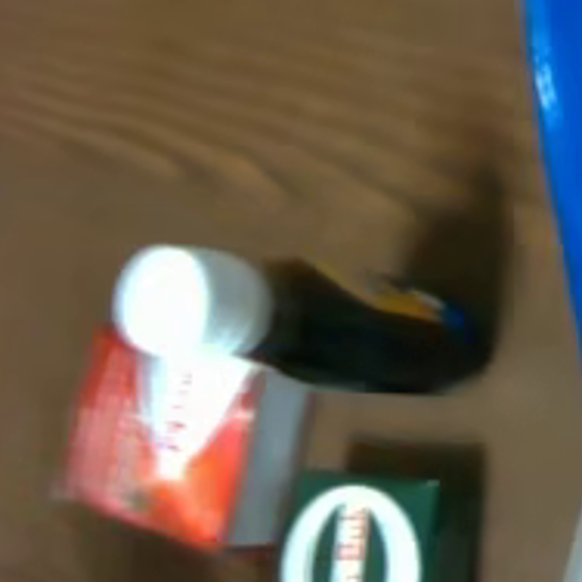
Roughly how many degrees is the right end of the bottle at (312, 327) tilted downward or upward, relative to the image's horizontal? Down by 13°.
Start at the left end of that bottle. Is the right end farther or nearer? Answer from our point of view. Farther.
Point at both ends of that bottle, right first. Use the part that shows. (482, 366) and (118, 282)
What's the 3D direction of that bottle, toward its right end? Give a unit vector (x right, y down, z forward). (0.81, 0.23, 0.53)
